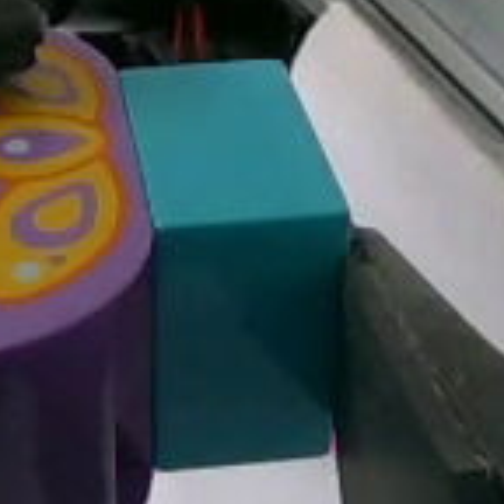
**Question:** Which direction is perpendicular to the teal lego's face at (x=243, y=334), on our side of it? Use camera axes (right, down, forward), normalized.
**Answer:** [0.19, 0.51, -0.84]

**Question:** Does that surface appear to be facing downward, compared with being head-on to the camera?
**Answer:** yes

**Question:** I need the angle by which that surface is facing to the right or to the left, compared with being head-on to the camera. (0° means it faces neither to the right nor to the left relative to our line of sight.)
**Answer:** 13° right

